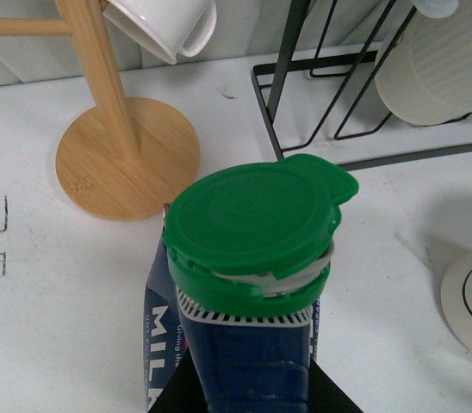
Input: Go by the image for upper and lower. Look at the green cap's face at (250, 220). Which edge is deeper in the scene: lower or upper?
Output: upper
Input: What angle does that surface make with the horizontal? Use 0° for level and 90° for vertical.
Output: 23°
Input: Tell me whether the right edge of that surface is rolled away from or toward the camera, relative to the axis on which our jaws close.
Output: toward
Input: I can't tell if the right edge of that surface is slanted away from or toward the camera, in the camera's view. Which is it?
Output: toward
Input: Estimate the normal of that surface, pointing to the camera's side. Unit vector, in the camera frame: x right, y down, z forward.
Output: (-0.14, -0.69, -0.71)
